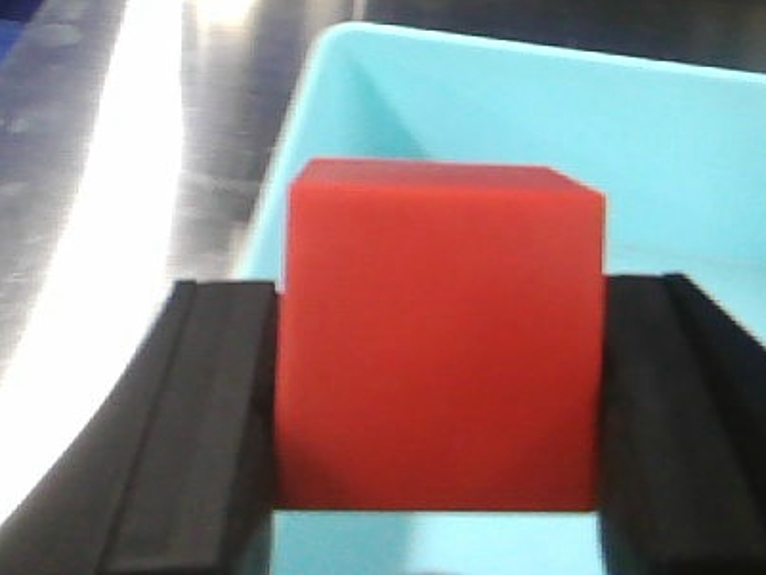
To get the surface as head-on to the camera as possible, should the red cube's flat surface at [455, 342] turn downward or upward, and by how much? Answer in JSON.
{"turn": "up", "degrees": 23}
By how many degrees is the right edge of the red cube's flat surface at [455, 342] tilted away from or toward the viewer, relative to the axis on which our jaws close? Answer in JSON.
{"direction": "away", "degrees": 5}
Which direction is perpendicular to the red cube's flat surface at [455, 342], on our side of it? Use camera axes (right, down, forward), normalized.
[0.06, 0.33, -0.94]
